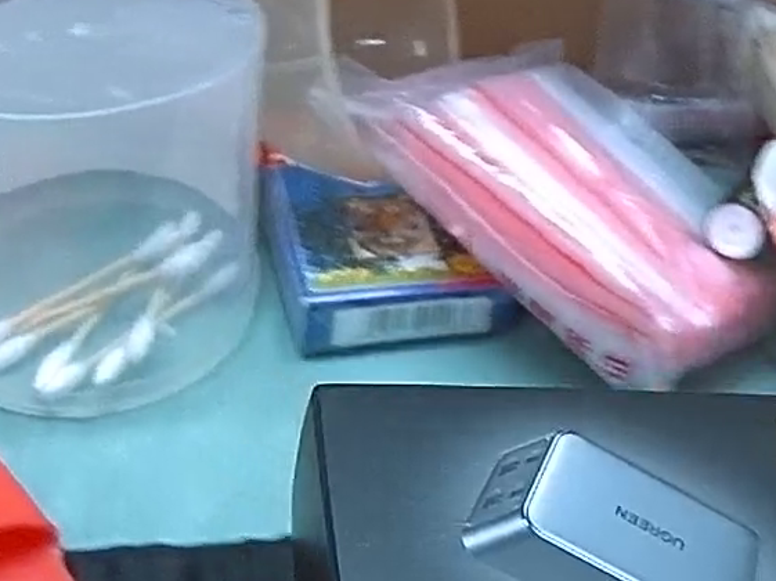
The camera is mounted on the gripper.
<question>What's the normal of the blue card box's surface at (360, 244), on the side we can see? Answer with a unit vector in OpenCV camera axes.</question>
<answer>x=0.13, y=-0.78, z=-0.61</answer>
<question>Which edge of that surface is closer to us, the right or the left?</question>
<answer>the left edge</answer>
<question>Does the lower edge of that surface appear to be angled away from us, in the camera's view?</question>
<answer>nope</answer>
